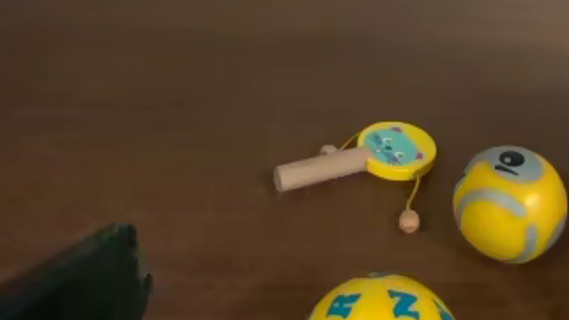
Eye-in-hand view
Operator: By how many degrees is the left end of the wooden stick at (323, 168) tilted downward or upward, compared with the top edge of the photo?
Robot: 15 deg down
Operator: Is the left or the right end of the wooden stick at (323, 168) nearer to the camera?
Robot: left
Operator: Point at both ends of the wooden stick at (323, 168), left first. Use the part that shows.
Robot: (274, 181) and (370, 156)
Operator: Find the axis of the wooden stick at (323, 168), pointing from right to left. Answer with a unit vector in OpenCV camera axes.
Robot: [-0.93, 0.21, -0.28]
